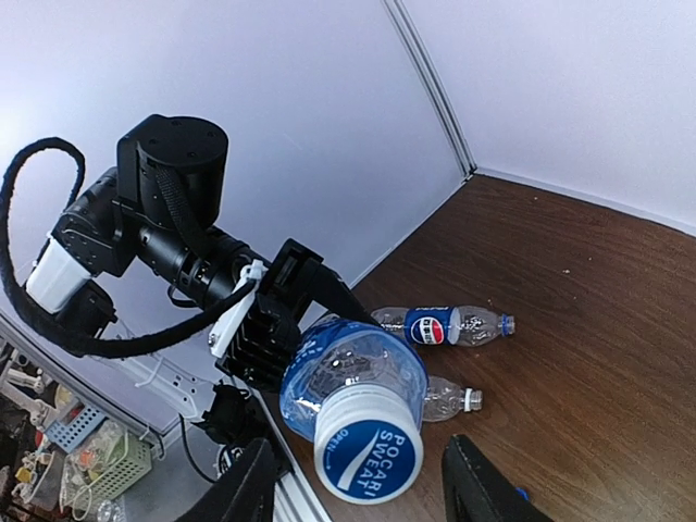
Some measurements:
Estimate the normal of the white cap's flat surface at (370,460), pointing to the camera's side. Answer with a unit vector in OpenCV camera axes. x=0.03, y=-0.03, z=-1.00
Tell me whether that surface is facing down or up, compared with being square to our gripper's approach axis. up
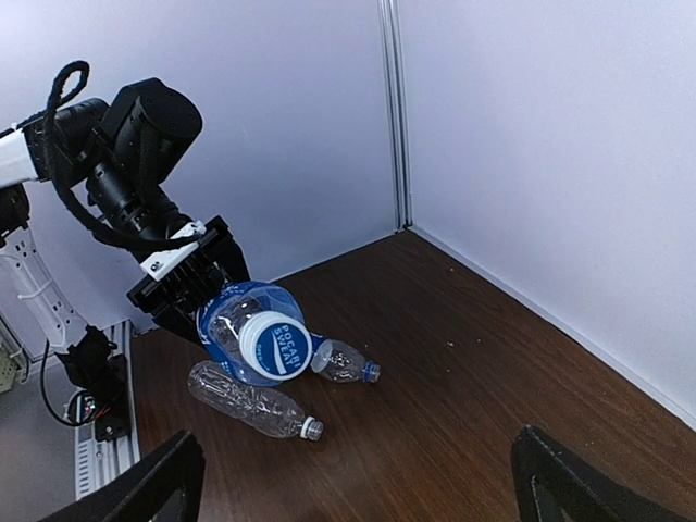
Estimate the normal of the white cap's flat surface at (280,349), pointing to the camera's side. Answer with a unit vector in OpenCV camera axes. x=0.43, y=-0.08, z=-0.90
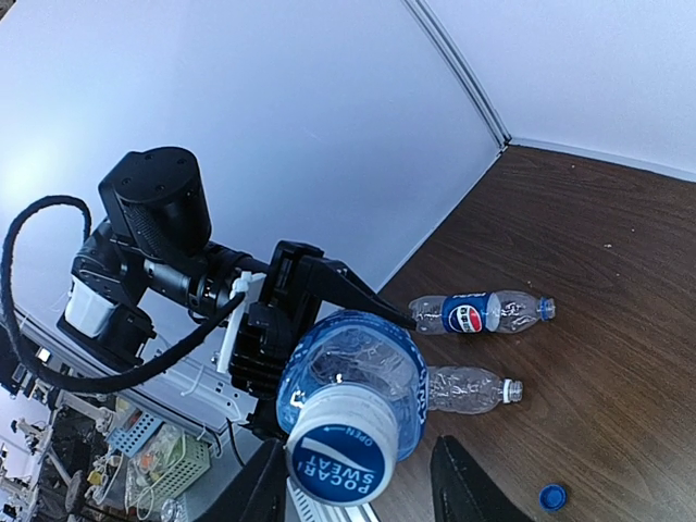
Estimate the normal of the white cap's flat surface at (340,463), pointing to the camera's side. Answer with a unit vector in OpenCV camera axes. x=-0.07, y=-0.09, z=-0.99
